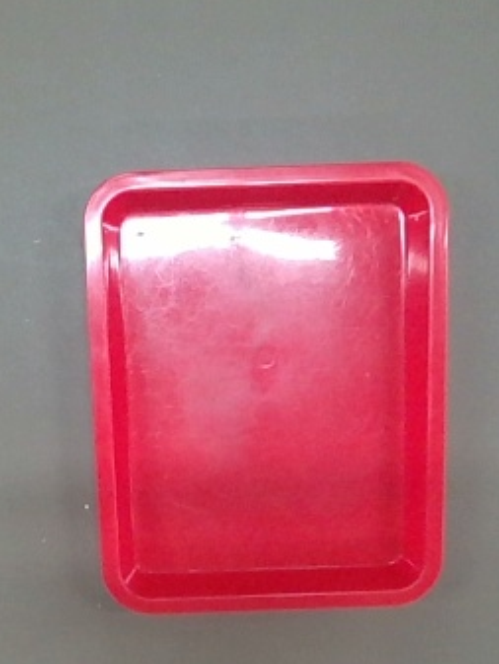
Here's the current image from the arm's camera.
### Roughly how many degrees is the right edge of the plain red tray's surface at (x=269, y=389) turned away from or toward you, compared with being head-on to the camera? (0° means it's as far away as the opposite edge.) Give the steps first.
Normal (right, down, forward): [0.08, 0.01, -1.00]
Result: 6° away.

